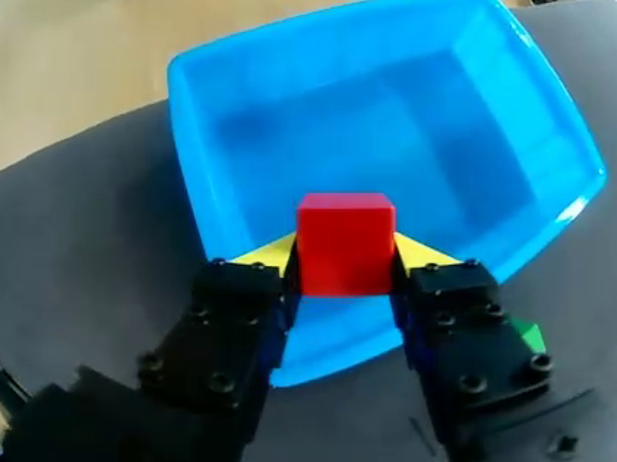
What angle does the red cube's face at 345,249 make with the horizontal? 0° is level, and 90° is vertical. 27°.
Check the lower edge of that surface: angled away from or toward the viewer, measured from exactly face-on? Away.
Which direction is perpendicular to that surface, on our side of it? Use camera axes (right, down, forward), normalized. x=-0.10, y=0.36, z=-0.93
